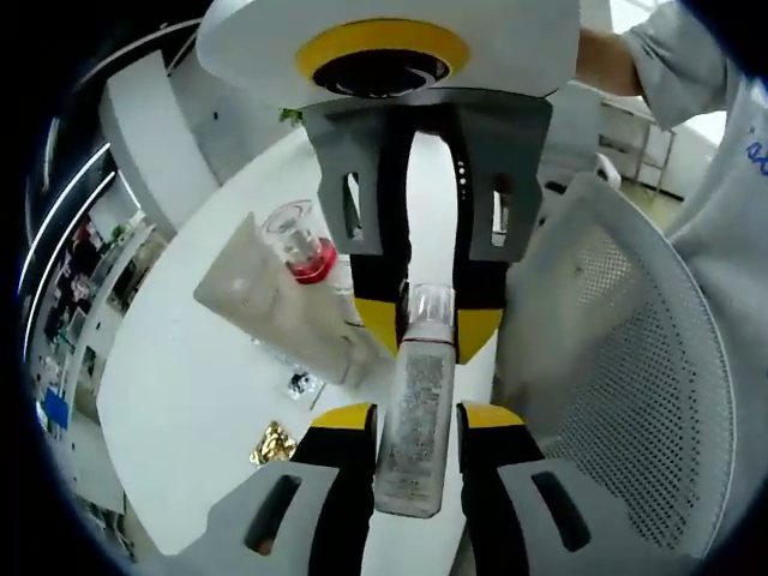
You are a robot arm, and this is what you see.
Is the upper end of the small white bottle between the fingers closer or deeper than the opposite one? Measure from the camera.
Deeper
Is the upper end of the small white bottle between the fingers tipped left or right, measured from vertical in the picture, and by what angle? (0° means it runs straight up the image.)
Right by 8°
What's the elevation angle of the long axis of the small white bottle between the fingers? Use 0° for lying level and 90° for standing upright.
7°
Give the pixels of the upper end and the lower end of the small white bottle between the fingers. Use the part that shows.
(435, 285) and (402, 515)
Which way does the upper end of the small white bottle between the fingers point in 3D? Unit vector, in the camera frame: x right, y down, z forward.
(0.21, -0.71, 0.67)
